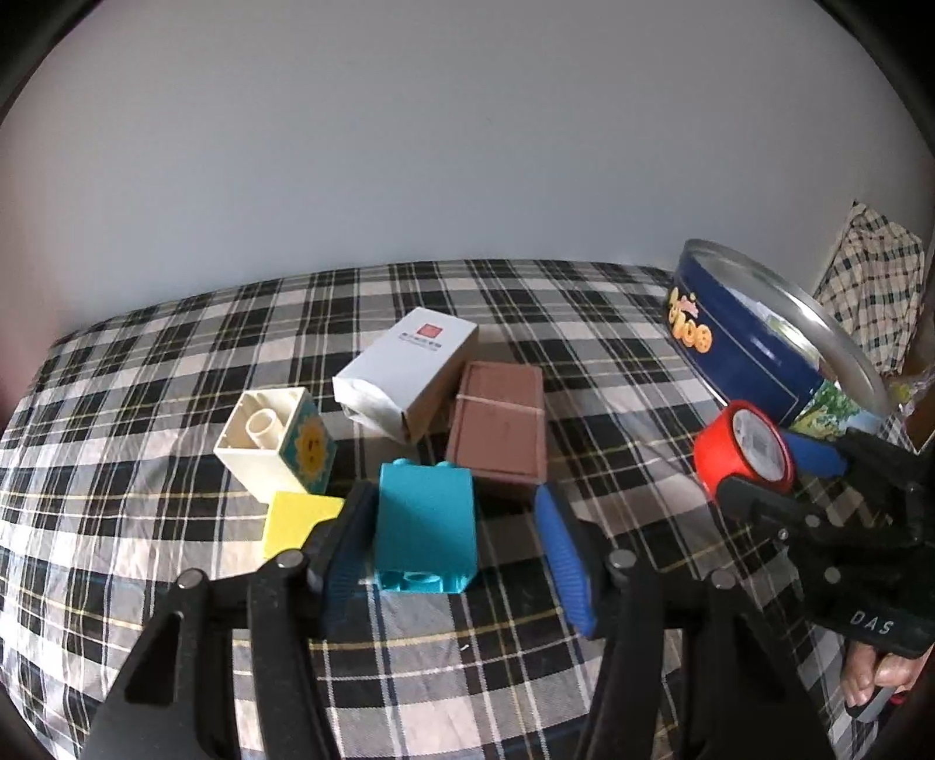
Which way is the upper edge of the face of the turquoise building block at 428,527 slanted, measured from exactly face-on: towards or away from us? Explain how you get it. Normal (right, down, forward): x=0.10, y=-0.68, z=-0.73
Result: Away.
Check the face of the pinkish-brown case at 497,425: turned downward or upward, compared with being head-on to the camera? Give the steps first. Normal (right, down, forward): x=0.05, y=-0.74, z=-0.67
Result: Up.
